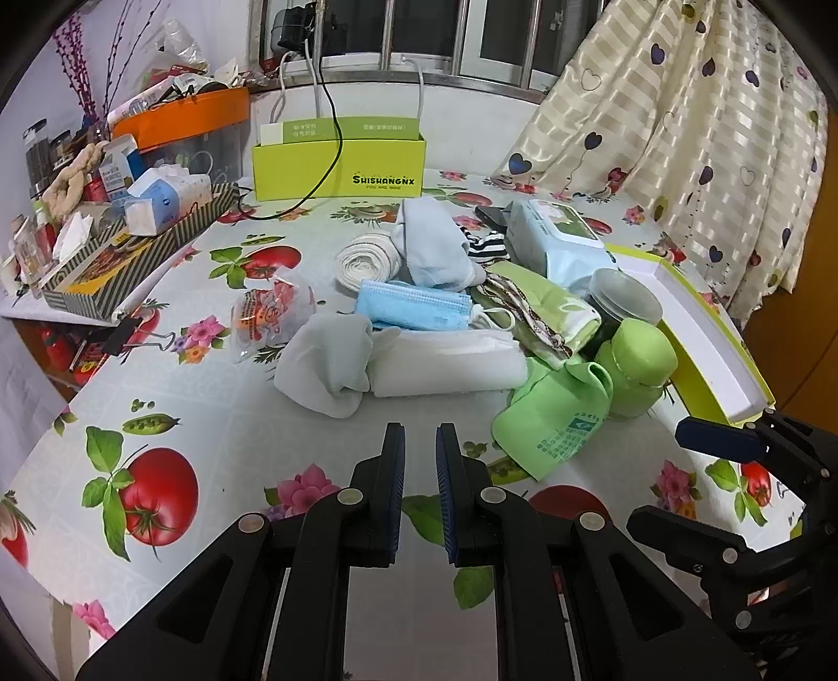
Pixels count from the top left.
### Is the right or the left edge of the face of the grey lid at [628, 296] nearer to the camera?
the left edge

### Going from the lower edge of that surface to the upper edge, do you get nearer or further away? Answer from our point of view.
further away

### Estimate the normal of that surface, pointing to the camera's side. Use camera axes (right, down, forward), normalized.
x=0.09, y=-0.69, z=-0.72

